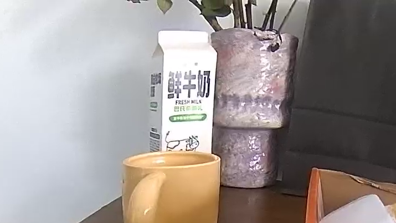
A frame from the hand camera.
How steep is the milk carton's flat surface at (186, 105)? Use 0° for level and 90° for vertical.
89 degrees.

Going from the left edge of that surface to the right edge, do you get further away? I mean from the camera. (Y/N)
Y

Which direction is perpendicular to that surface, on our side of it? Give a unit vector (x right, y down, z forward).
x=0.34, y=0.04, z=-0.94

